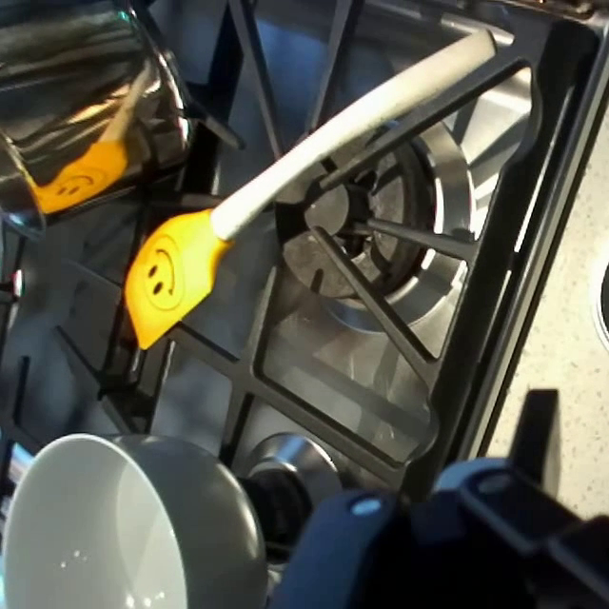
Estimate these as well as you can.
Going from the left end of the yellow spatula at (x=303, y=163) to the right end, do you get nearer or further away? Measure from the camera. Nearer
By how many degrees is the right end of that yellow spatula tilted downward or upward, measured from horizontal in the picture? 37° up
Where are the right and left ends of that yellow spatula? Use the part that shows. (x=484, y=26) and (x=102, y=315)
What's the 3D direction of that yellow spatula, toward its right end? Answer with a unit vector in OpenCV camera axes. x=0.64, y=-0.46, z=-0.62
